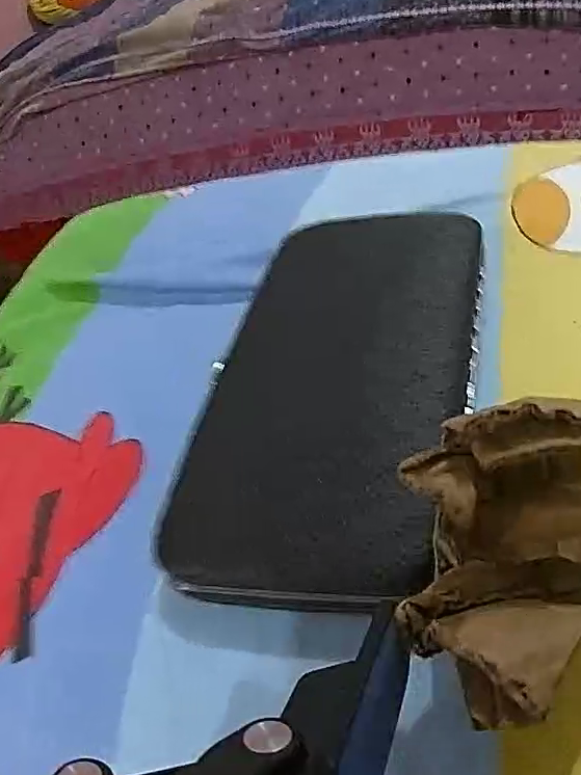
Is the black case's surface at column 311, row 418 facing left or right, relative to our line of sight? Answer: Left
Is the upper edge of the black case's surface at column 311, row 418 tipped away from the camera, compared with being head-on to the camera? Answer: Yes
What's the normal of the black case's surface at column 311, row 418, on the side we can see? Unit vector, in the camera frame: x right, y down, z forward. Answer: x=-0.28, y=-0.68, z=-0.68
